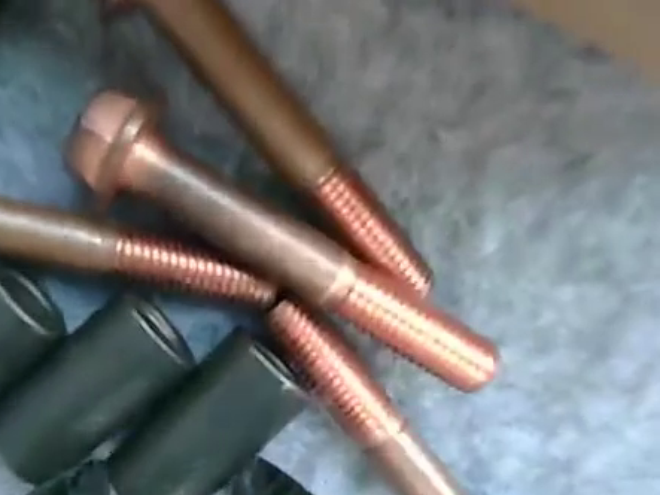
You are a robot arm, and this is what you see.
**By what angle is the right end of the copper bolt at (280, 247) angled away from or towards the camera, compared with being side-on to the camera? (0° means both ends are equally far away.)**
7 degrees away

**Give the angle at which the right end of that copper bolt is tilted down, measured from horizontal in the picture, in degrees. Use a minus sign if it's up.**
31

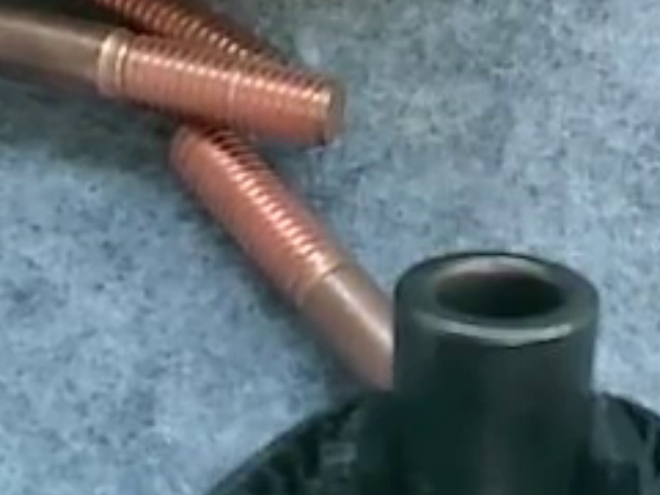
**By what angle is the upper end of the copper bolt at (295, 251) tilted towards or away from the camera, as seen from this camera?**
22 degrees away

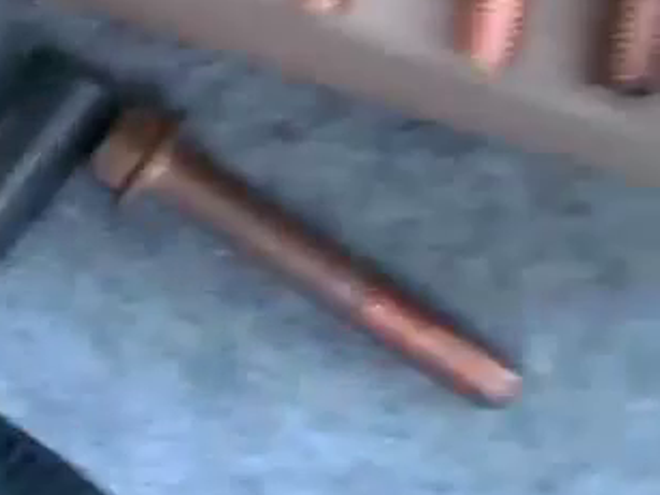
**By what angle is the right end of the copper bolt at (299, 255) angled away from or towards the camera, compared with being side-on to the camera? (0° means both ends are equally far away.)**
7 degrees away

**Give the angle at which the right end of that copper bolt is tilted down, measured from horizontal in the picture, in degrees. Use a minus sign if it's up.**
34

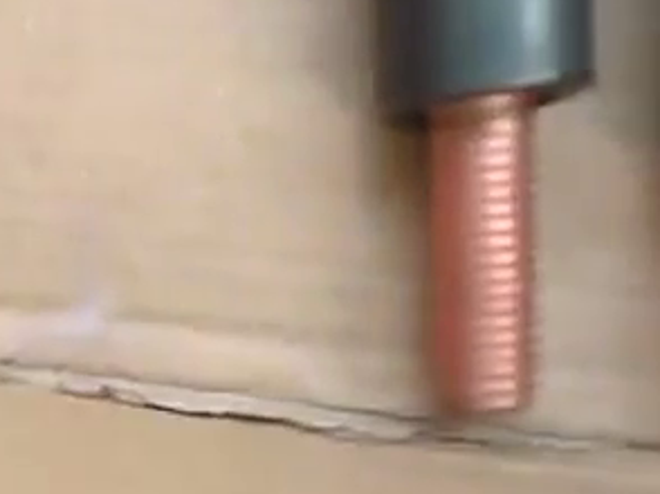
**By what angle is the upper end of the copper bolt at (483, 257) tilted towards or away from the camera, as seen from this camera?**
1 degree towards

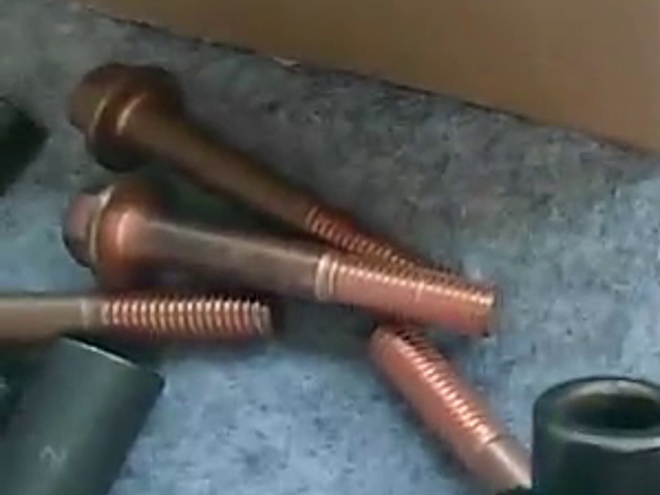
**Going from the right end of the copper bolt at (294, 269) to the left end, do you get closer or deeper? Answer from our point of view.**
deeper

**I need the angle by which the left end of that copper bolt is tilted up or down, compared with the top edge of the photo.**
12 degrees up

